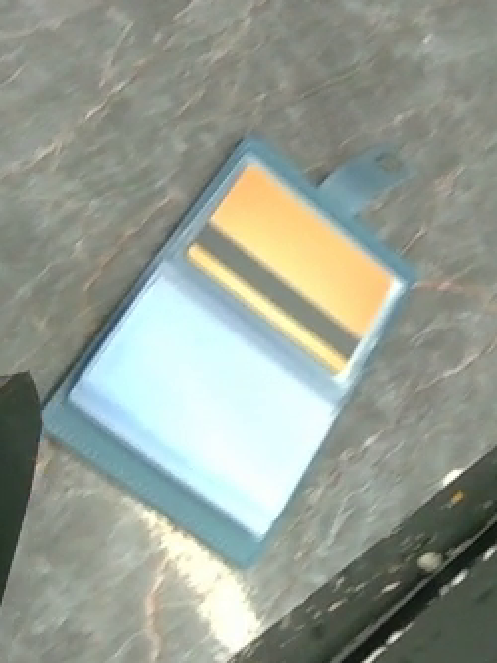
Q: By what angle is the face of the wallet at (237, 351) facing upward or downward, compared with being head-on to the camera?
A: 12 deg up
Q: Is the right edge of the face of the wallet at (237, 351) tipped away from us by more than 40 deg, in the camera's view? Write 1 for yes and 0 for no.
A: 0
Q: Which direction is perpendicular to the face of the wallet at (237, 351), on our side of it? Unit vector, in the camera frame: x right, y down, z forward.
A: (0.39, -0.21, -0.90)
